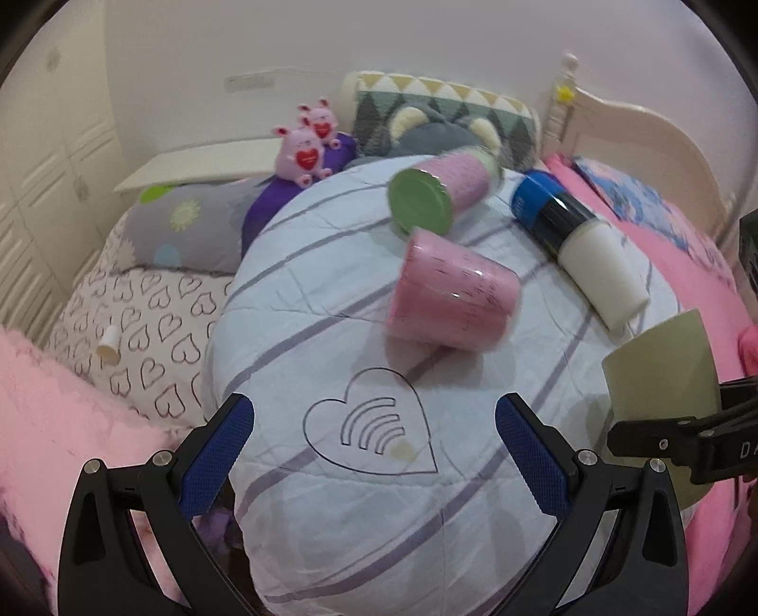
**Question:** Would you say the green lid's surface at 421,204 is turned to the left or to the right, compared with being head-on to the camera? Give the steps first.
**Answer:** Normal (right, down, forward): x=-0.64, y=0.54, z=-0.54
Result: To the left.

